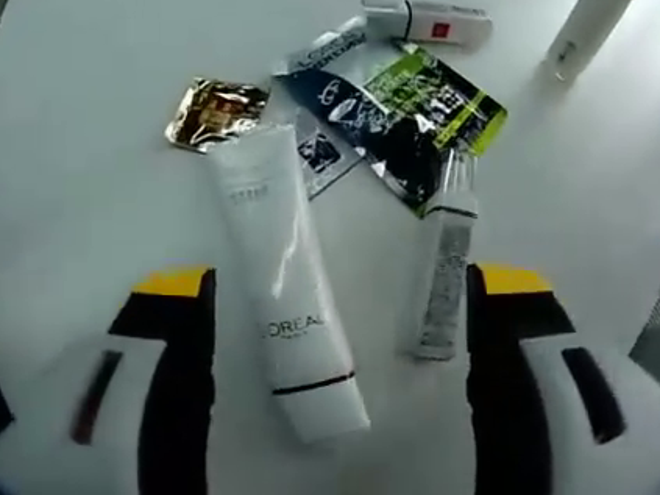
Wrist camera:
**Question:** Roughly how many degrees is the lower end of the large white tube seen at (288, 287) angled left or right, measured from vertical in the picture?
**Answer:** 16° right

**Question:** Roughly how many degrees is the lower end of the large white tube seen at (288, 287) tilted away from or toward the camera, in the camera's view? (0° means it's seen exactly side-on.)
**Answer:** 16° toward

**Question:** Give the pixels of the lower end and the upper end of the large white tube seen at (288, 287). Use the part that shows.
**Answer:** (340, 435) and (252, 130)

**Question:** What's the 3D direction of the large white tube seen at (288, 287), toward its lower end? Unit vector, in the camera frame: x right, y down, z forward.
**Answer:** x=0.29, y=0.91, z=-0.29

